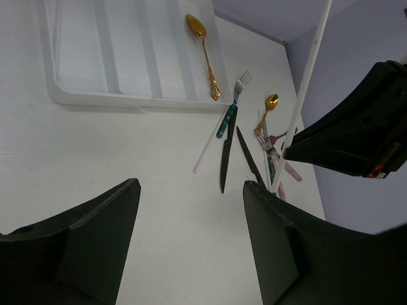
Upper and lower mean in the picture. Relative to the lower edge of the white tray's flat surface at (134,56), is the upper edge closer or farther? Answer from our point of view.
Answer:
Farther
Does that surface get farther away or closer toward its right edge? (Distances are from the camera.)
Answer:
Farther away
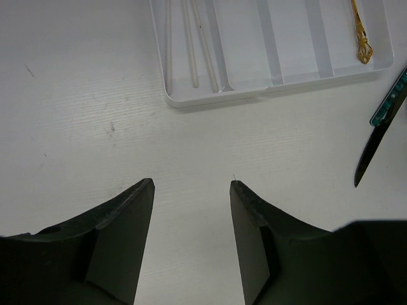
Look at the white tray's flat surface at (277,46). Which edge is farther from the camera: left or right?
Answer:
The right edge
